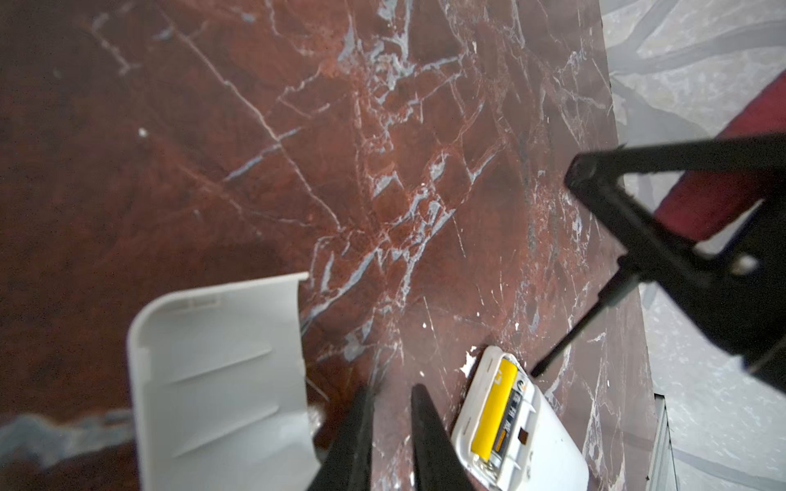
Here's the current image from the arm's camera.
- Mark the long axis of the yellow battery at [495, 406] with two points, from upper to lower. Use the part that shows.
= [510, 361] and [478, 456]
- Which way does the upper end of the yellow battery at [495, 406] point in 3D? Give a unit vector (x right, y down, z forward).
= [0.54, -0.64, 0.55]
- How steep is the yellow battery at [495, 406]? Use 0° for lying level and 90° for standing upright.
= 2°
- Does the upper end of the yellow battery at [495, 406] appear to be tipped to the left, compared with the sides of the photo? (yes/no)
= no
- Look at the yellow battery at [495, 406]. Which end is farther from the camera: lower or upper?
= upper
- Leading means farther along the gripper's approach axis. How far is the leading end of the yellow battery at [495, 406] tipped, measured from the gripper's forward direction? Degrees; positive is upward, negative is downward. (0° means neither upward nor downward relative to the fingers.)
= 23
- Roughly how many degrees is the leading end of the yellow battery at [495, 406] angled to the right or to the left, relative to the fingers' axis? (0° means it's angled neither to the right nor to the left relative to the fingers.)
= 36° right
